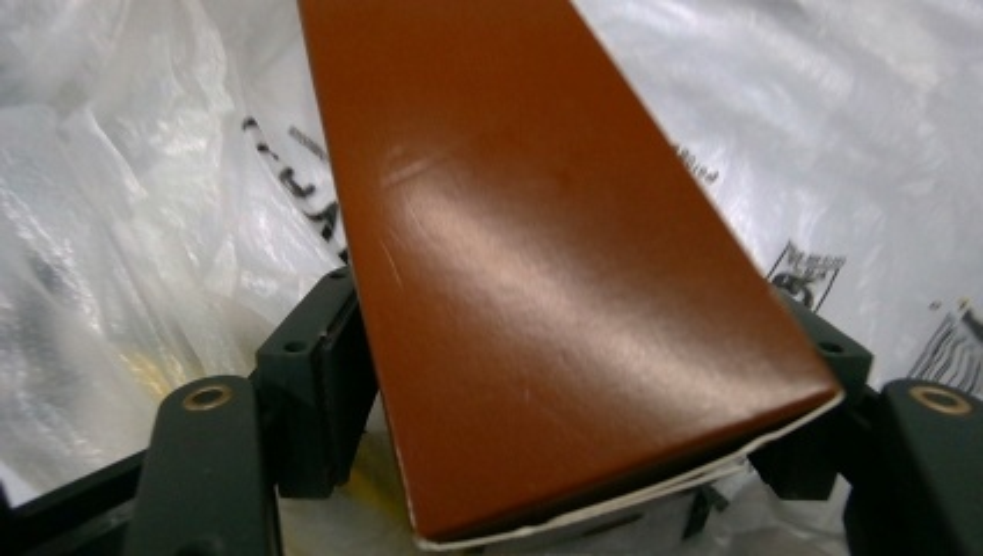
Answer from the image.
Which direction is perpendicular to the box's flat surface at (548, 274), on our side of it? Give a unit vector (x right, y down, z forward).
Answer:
(-0.09, -0.41, -0.91)
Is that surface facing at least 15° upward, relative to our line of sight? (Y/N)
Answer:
Y
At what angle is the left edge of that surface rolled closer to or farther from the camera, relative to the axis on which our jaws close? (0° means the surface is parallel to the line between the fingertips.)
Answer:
6° farther
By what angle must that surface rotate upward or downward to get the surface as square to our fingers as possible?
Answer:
Turn it 42° down
